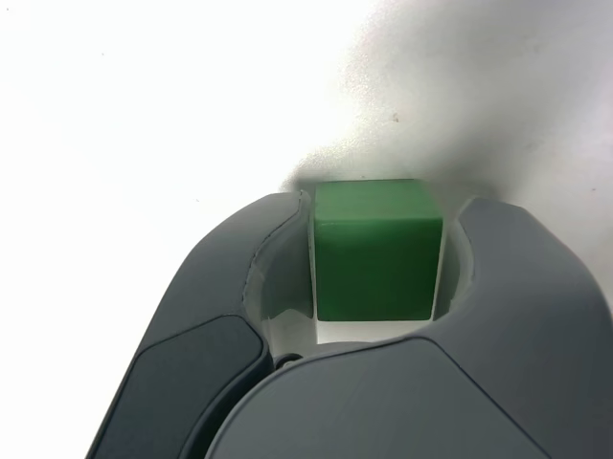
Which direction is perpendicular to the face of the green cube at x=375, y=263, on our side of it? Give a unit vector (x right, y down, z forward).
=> (-0.03, 0.41, -0.91)
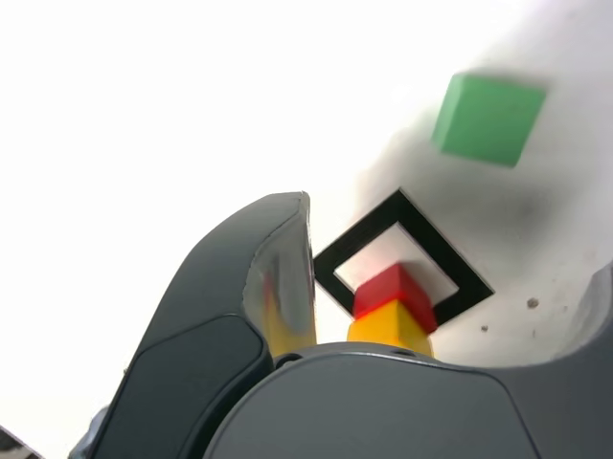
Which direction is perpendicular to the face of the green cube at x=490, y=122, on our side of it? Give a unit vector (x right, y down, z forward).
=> (-0.18, 0.36, -0.92)
